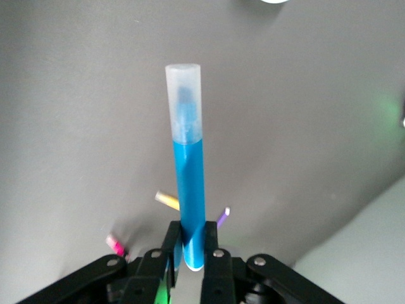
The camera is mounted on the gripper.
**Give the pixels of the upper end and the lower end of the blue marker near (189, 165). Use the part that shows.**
(182, 64) and (197, 270)

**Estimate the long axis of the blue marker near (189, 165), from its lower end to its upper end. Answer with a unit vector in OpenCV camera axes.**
(-0.04, -0.89, -0.45)

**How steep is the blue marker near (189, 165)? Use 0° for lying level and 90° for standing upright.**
12°

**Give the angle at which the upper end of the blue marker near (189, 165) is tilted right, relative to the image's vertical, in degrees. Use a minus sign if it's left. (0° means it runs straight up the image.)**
-4

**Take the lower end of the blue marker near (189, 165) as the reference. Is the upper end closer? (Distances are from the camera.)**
Yes

